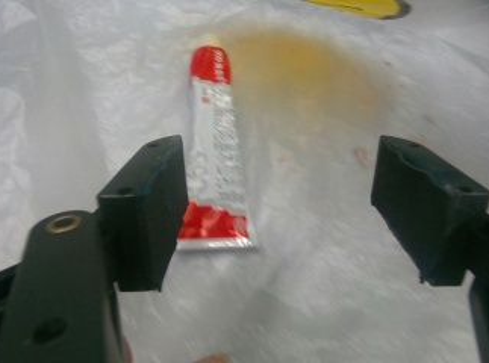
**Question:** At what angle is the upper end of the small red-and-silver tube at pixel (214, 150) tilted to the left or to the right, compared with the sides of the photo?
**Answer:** To the left by 4 degrees

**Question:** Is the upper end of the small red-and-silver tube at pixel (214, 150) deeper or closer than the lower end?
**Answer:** Deeper

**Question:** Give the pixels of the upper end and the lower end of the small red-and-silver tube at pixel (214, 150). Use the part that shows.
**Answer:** (207, 45) and (221, 248)

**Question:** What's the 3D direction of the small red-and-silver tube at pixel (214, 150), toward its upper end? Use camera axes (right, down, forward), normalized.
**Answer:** [-0.10, -0.88, 0.46]

